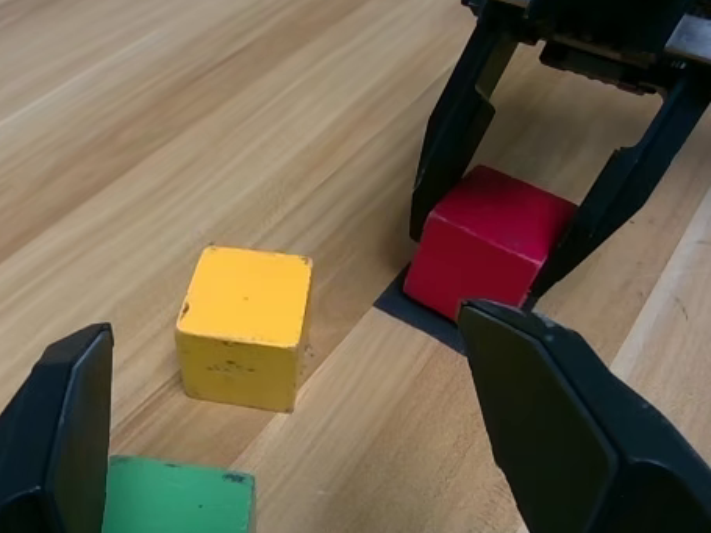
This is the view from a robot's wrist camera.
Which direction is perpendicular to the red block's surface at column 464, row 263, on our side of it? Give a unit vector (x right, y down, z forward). x=-0.50, y=0.50, z=-0.71
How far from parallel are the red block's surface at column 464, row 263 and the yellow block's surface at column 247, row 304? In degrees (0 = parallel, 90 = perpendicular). 83°
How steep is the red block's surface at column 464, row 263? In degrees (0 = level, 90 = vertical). 83°
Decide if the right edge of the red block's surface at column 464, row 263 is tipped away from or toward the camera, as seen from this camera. toward the camera
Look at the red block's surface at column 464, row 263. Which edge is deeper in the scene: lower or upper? the lower edge
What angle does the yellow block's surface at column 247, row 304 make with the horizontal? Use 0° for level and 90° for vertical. 0°
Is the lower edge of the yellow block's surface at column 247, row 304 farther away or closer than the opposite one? closer
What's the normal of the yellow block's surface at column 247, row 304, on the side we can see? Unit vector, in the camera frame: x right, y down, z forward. x=0.11, y=-0.67, z=-0.73
